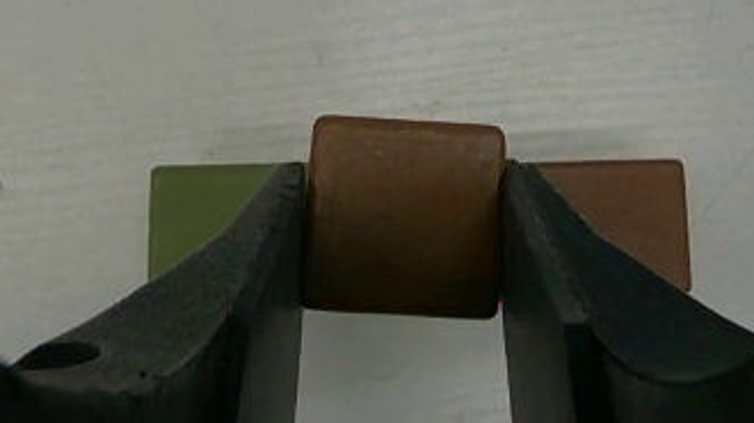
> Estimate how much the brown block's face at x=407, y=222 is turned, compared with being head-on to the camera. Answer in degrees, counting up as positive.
0
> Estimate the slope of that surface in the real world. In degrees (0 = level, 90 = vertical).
2°
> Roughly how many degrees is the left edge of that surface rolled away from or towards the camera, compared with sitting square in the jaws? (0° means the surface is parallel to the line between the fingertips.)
1° towards
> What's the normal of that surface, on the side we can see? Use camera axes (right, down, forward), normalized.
(-0.02, -0.01, -1.00)
